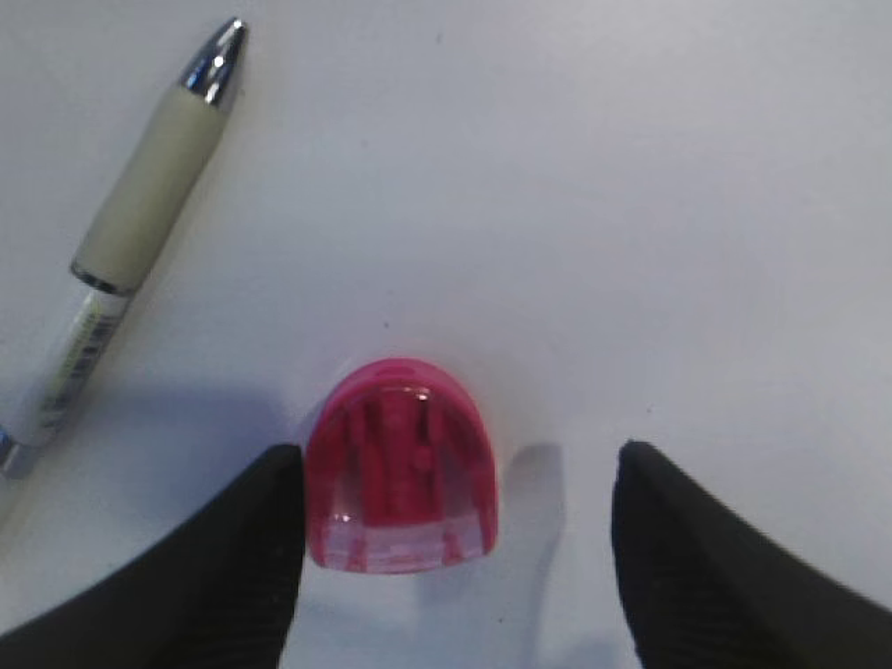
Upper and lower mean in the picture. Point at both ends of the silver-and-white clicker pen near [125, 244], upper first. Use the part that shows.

[239, 19] and [2, 487]

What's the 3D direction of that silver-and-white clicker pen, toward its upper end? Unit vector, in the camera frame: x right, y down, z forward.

(0.48, -0.87, -0.11)

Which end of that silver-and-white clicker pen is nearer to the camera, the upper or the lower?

upper

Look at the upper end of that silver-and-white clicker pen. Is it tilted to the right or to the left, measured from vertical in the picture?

right

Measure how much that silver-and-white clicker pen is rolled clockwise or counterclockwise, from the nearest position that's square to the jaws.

29 deg CW

